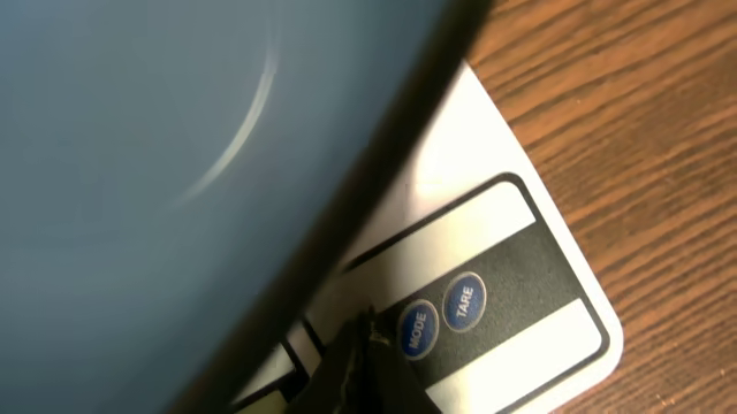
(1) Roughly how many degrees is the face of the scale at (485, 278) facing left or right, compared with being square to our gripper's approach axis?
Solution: Right by 1°
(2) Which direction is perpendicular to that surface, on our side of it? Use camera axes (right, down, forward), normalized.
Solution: [0.01, -0.02, -1.00]
